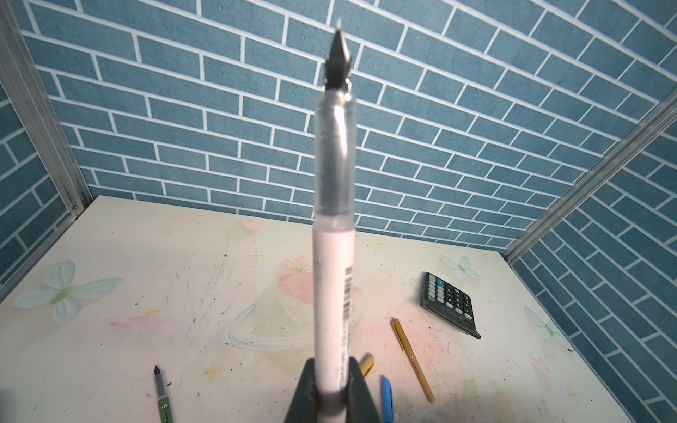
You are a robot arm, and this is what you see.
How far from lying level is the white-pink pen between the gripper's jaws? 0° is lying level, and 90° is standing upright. 60°
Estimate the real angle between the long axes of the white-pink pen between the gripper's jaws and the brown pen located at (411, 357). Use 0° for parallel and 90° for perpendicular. 59°
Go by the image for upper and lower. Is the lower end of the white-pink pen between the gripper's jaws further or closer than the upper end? Further
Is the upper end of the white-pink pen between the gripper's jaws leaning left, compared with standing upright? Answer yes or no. Yes
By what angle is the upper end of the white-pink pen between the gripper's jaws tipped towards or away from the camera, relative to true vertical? 22° away
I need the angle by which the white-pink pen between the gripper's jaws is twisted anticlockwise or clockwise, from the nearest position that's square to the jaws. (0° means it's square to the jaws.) 1° clockwise
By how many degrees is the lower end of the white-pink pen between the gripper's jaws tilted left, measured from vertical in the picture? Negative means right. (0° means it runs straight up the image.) 1
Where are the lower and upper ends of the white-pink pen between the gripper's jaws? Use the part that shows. (328, 422) and (337, 20)
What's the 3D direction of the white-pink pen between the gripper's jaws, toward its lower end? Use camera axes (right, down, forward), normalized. x=-0.03, y=0.98, z=0.20
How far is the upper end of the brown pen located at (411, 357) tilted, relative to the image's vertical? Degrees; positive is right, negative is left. -26
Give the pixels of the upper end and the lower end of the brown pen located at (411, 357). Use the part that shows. (393, 319) and (433, 402)
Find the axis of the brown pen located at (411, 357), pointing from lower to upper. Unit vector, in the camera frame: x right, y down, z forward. x=-0.34, y=-0.67, z=0.66
